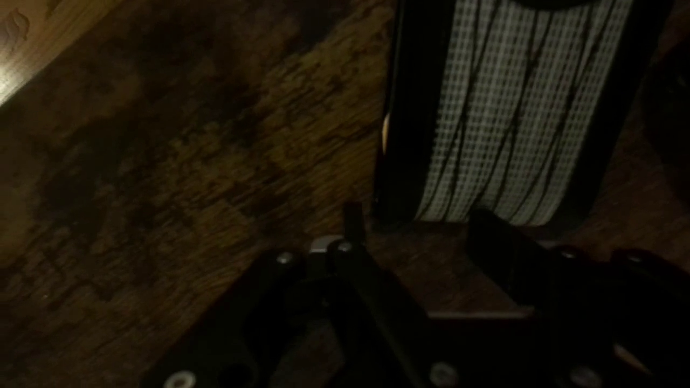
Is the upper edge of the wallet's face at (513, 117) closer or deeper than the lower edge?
Closer
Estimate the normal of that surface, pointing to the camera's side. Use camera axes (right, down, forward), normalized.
(0.05, 0.44, -0.90)
